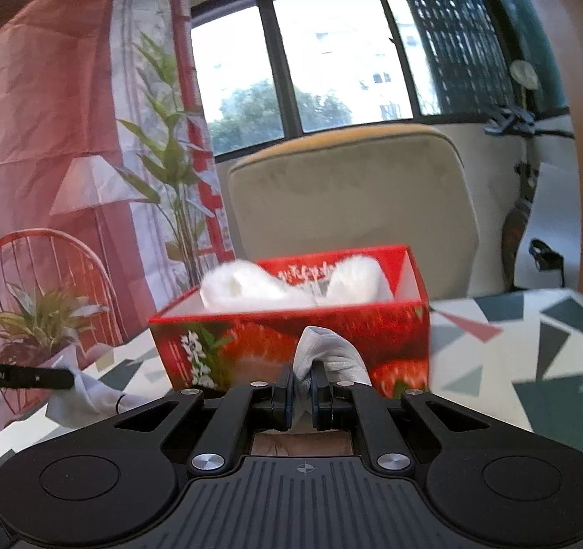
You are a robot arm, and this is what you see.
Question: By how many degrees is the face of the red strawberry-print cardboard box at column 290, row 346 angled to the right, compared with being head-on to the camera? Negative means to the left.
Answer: -19

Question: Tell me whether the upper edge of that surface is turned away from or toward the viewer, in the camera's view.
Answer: Toward the viewer

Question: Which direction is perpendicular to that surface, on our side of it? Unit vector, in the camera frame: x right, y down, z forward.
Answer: x=-0.27, y=0.30, z=-0.91

